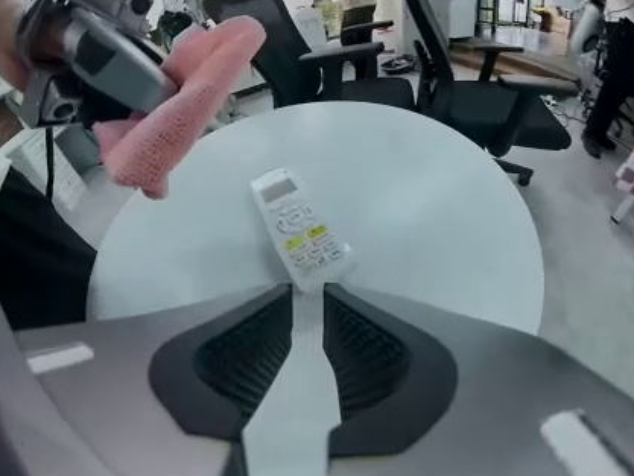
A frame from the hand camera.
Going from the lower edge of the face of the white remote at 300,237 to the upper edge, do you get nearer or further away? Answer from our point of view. further away
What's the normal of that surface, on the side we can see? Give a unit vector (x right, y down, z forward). (-0.16, -0.58, -0.80)
